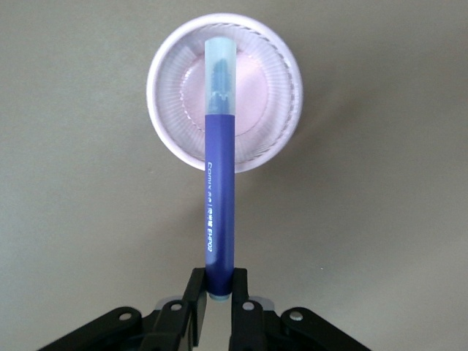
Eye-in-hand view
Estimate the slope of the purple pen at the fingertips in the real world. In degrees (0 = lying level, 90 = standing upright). 12 deg
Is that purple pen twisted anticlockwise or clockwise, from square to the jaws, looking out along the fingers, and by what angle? 2 deg clockwise
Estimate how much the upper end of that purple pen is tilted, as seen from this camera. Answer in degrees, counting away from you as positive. -7
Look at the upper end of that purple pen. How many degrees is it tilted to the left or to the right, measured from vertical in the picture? 1 deg to the right
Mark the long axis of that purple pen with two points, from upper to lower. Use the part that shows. (222, 36) and (218, 300)
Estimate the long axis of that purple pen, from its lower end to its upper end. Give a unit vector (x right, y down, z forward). [0.02, -0.99, -0.11]
